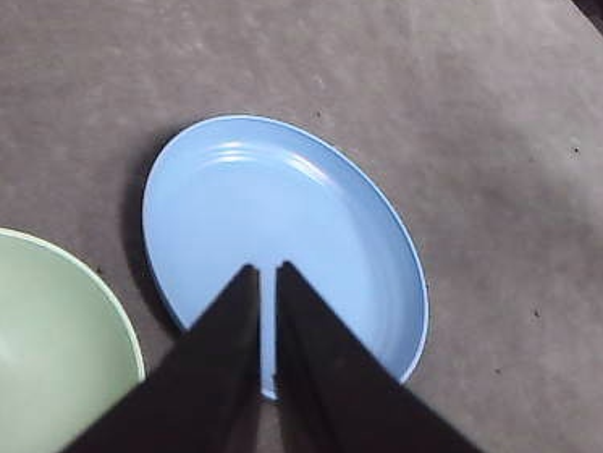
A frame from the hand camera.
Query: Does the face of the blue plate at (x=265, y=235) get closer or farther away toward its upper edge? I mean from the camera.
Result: farther away
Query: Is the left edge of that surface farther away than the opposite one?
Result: no
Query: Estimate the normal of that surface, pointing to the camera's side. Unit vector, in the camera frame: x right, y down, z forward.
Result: [0.52, -0.52, -0.68]
